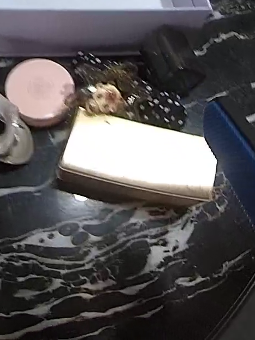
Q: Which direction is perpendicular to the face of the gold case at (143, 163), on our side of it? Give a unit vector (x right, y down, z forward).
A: (0.20, -0.20, -0.96)
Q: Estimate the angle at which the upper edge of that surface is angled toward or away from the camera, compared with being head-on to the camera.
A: 13 degrees away from the camera.
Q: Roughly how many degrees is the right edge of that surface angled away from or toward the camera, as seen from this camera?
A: 15 degrees away from the camera.
